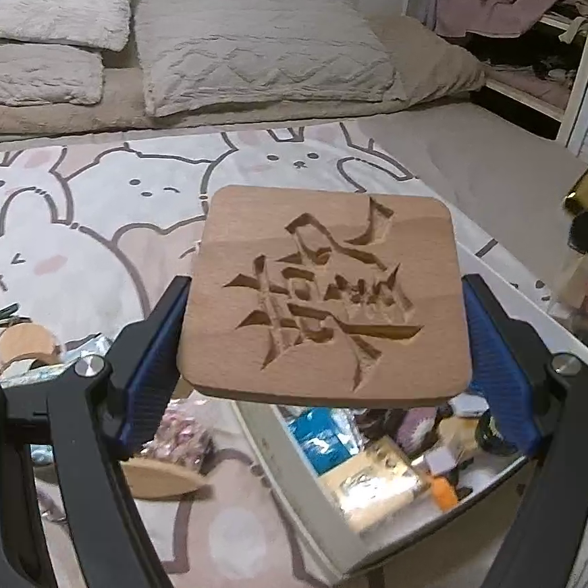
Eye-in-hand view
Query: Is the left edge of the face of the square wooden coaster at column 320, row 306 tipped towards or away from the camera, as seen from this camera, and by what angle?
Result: 4° towards
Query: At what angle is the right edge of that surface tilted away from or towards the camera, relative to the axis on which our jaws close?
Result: 4° away
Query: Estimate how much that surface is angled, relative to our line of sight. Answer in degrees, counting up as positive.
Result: 22
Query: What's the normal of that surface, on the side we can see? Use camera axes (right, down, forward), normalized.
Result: (0.02, -0.41, -0.91)
